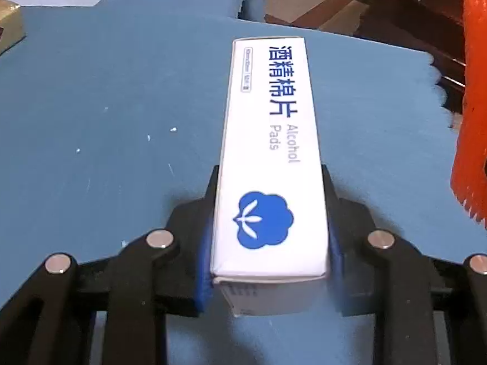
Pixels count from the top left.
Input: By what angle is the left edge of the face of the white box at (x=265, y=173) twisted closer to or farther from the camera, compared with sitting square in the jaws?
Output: 2° farther from the camera
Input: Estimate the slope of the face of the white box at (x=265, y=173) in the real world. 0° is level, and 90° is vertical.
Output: 11°
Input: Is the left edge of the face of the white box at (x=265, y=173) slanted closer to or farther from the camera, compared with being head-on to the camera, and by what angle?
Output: 3° farther from the camera
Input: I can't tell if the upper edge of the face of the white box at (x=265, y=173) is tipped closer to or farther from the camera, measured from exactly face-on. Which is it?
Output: Farther from the camera
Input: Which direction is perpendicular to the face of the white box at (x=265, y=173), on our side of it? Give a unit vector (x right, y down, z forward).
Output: (-0.09, -0.50, -0.86)
